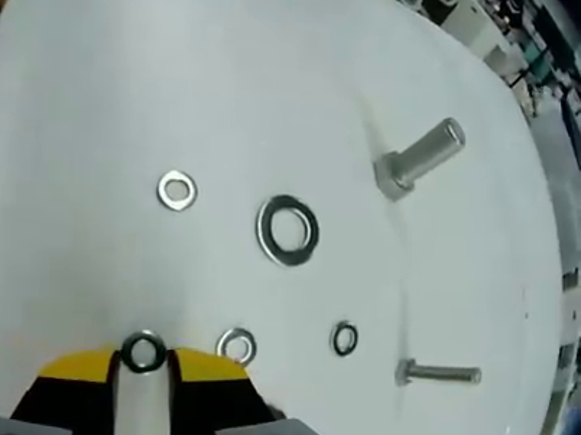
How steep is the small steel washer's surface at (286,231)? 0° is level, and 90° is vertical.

0 degrees

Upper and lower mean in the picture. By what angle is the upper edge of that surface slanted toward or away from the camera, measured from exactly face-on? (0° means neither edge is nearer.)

Away from the camera by 17 degrees

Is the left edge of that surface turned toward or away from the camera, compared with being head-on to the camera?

Toward the camera

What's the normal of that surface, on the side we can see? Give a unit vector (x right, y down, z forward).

(0.47, -0.30, -0.83)

